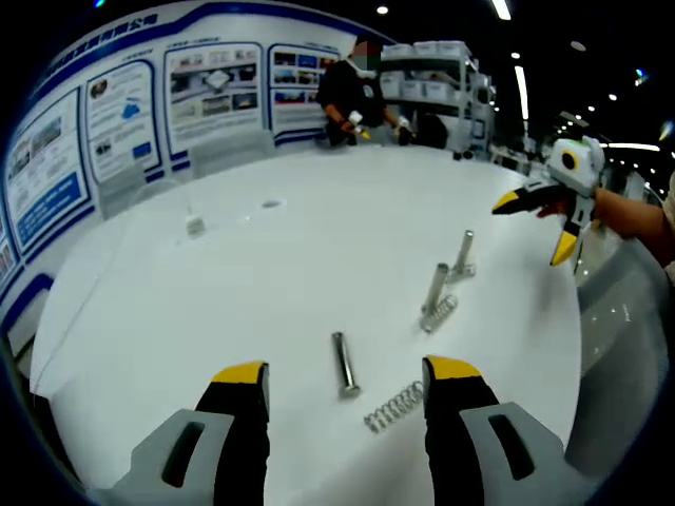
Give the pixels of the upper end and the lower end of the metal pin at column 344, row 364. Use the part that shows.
column 338, row 331 and column 351, row 397

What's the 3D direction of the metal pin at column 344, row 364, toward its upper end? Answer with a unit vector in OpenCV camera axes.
(-0.14, -0.57, 0.81)

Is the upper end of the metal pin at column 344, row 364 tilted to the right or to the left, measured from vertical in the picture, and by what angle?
Left by 11 degrees

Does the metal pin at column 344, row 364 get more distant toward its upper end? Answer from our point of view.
Yes

